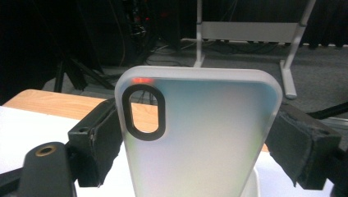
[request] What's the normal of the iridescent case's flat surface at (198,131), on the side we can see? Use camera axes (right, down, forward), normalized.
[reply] [-0.02, 0.50, -0.87]
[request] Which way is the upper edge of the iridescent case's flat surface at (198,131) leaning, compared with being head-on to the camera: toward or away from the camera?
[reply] toward
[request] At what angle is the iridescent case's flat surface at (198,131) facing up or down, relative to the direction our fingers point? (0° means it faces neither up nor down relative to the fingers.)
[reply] down by 12°
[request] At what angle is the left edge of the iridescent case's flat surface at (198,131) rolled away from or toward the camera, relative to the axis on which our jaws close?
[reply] away by 1°
